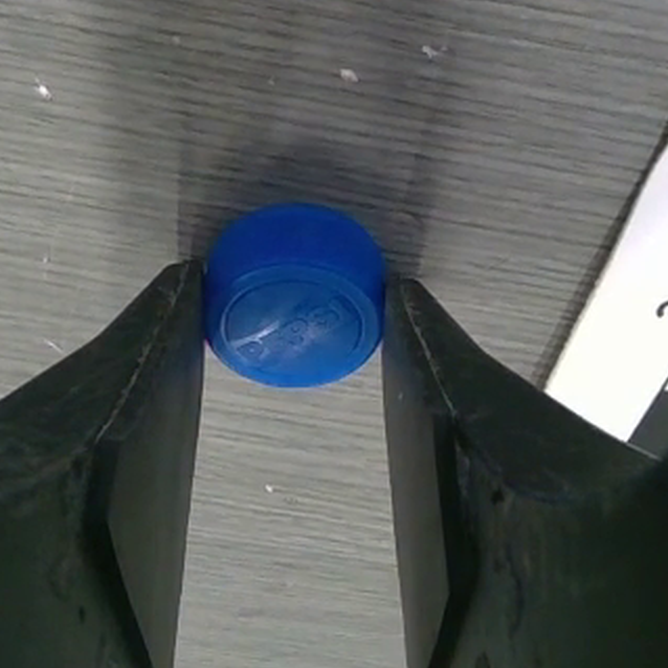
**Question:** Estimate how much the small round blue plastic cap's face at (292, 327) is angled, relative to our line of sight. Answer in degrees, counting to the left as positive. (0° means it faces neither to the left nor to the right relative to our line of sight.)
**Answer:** 0

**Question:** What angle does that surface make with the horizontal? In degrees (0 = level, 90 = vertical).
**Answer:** 9°

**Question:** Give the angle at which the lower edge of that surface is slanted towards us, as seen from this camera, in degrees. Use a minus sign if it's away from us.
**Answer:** -39

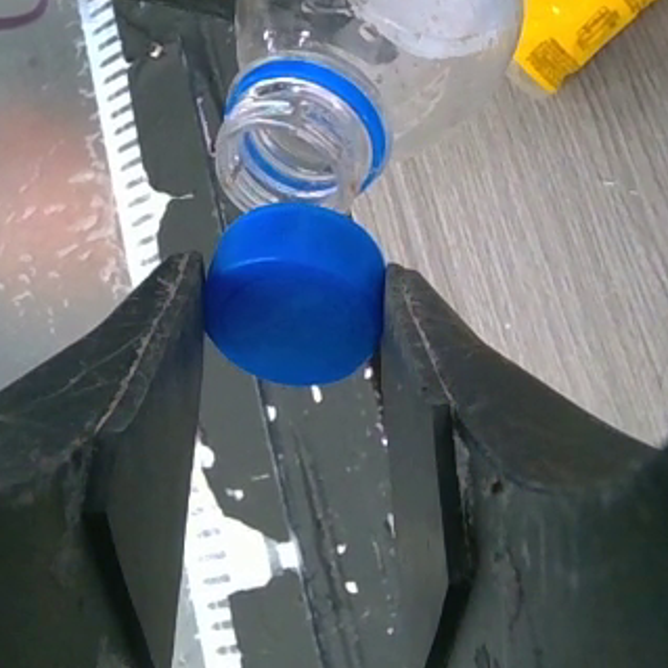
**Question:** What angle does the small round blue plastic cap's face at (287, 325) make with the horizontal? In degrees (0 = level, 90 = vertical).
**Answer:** 49°

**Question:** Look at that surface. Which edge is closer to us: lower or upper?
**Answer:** Upper

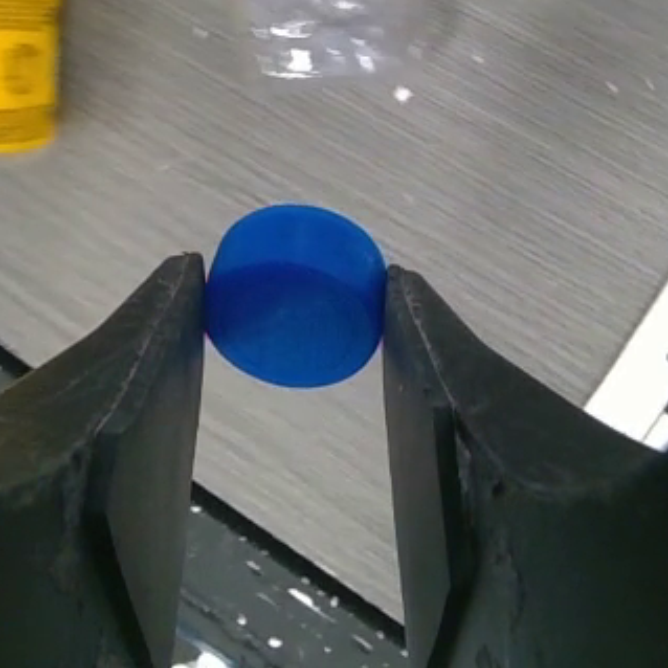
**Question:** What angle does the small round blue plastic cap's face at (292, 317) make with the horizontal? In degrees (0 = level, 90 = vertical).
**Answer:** 21°

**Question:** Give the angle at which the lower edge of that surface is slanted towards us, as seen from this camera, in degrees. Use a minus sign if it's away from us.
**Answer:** -37

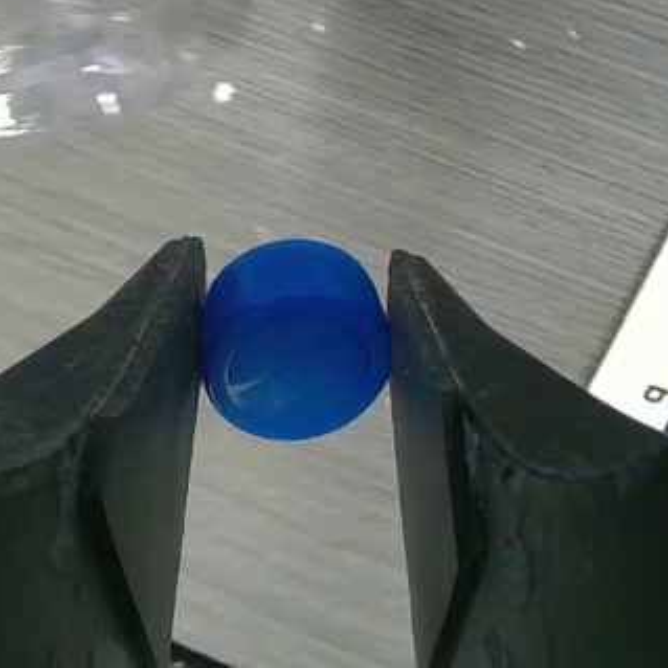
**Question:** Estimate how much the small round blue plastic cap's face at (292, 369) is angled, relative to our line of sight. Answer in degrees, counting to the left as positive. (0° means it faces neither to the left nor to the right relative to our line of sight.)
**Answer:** -5

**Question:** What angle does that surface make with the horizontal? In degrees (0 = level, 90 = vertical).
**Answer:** 21°

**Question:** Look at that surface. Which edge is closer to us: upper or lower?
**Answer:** Upper

